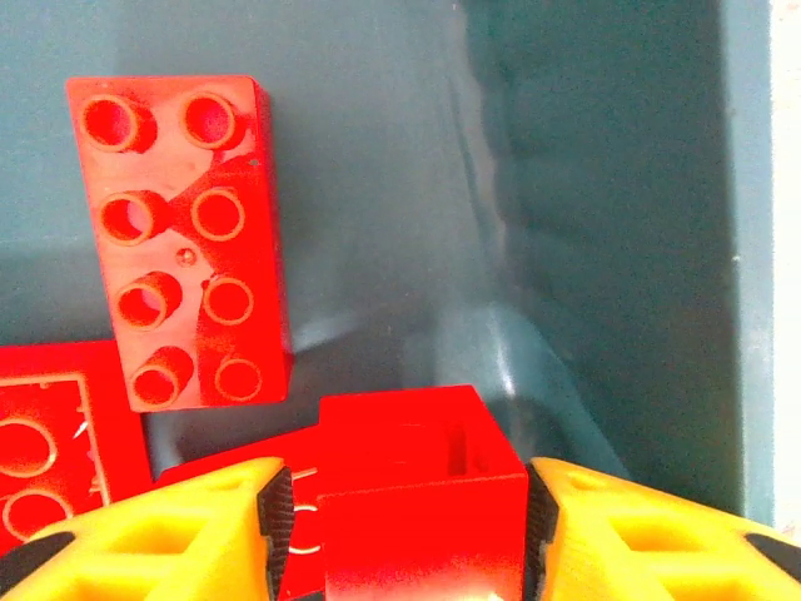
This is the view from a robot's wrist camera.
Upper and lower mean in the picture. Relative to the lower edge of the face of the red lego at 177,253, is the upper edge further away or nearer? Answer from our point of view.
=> Nearer.
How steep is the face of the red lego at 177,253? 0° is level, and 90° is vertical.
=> 0°.
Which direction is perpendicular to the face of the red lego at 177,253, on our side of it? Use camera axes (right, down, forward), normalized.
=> (0.11, 0.25, -0.96)
